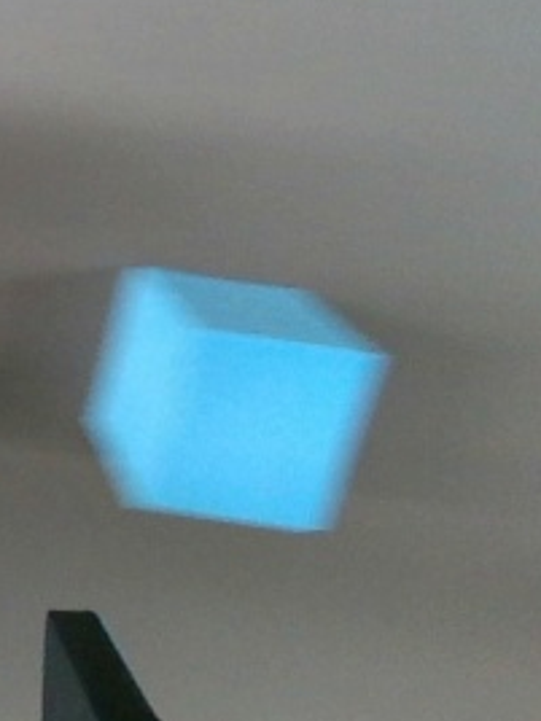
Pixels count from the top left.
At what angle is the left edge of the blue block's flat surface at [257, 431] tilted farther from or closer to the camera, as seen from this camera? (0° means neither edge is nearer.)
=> closer to the camera by 18°
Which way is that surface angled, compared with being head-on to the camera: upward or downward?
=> downward
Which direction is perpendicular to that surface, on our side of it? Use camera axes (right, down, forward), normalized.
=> x=0.30, y=0.35, z=-0.89
